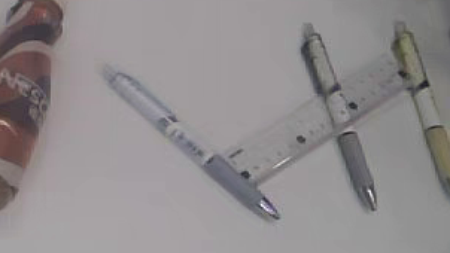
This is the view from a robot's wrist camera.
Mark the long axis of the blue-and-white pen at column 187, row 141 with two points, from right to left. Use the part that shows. column 276, row 220 and column 105, row 67
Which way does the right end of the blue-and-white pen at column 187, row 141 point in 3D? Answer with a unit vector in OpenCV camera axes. [0.73, 0.68, -0.02]
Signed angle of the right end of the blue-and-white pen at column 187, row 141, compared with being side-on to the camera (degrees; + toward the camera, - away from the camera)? 2
